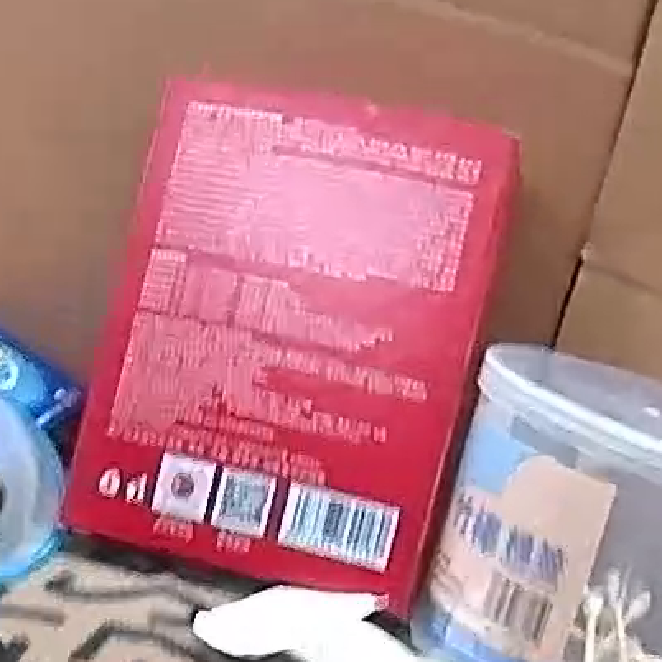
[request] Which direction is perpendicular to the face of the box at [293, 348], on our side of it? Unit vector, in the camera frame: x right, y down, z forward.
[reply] x=-0.16, y=-0.18, z=-0.97
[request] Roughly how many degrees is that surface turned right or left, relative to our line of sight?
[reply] left by 11 degrees
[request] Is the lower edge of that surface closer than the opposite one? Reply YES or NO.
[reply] YES
